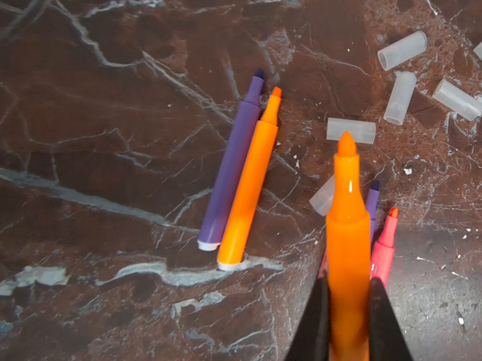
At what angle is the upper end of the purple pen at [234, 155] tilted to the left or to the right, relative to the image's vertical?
17 degrees right.
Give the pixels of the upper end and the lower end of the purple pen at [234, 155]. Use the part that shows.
[261, 69] and [205, 250]
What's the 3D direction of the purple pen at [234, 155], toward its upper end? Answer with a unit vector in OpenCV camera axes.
[0.27, -0.96, -0.10]
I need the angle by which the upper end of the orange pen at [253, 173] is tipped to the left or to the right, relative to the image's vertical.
16 degrees right.
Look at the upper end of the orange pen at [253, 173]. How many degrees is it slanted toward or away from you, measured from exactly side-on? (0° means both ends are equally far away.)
4 degrees toward.
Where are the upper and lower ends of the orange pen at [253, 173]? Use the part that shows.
[279, 87] and [225, 270]
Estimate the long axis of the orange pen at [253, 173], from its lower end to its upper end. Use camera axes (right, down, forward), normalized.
[0.26, -0.96, -0.10]
